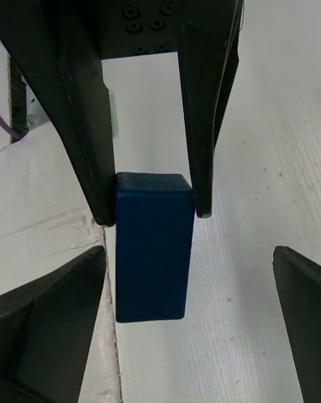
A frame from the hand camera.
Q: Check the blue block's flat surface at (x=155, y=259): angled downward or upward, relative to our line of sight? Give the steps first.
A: Normal (right, down, forward): [0.13, 0.32, -0.94]
Result: down
